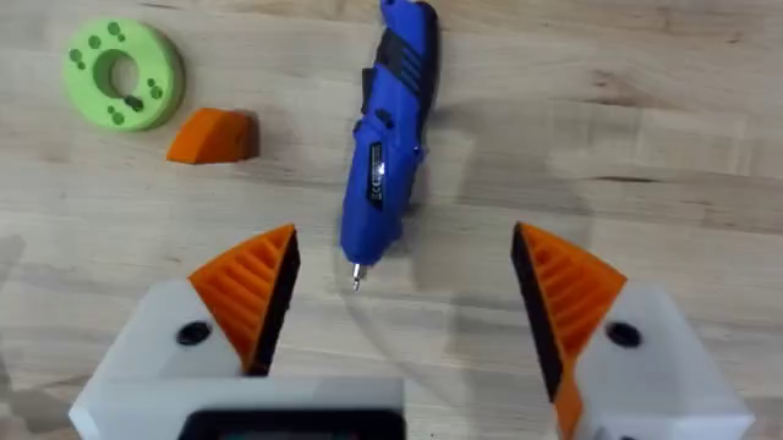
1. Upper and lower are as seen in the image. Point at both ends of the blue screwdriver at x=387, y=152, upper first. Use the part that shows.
x=422, y=1 and x=355, y=290
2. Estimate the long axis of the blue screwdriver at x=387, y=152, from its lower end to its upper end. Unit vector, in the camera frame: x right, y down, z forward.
(0.23, -0.97, -0.11)
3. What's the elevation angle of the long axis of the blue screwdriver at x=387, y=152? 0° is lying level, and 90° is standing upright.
3°
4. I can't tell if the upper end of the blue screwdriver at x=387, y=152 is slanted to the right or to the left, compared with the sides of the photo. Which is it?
to the right
